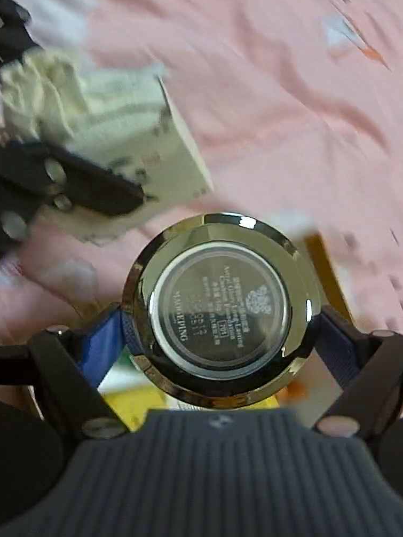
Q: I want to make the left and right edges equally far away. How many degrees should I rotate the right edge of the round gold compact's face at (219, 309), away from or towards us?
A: 0°
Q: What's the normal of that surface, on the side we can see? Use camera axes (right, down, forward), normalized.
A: [-0.04, -0.14, -0.99]
